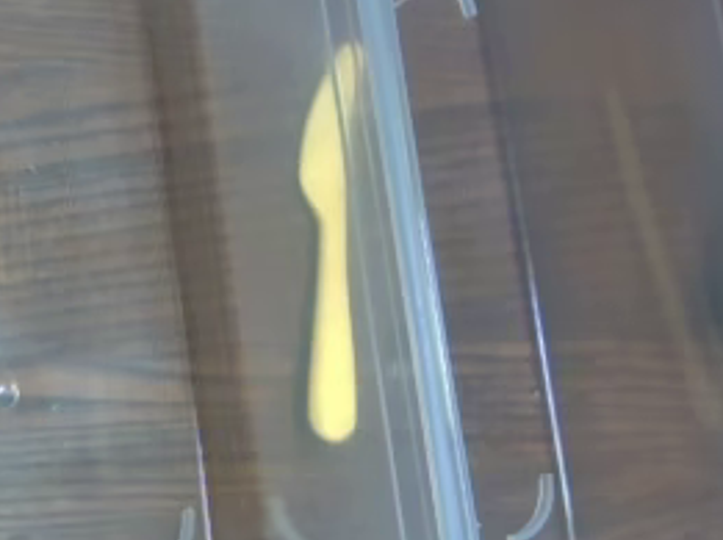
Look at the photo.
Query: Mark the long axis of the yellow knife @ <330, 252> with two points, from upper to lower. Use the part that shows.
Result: <323, 50> and <335, 441>
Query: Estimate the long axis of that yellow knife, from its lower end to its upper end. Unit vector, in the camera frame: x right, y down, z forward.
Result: (-0.06, -1.00, 0.01)
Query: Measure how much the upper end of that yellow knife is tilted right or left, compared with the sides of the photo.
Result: 2° left.
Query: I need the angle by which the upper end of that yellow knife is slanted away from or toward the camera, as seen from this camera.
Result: 2° away.
